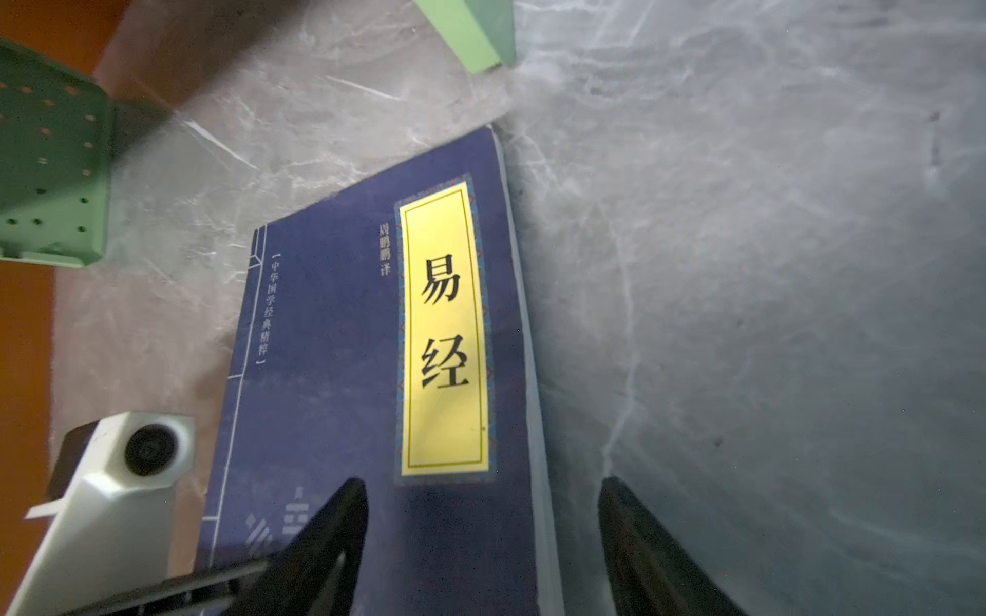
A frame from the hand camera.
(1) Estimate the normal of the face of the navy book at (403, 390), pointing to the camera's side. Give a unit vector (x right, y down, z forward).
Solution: [-0.41, -0.23, -0.88]
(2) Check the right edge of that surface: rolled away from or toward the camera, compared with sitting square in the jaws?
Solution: Toward the camera
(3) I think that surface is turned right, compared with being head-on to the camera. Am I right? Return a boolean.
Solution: False
